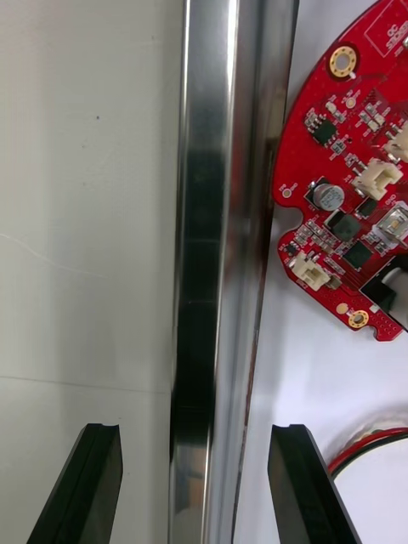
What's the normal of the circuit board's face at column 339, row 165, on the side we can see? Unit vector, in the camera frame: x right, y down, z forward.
x=0.06, y=0.37, z=-0.93
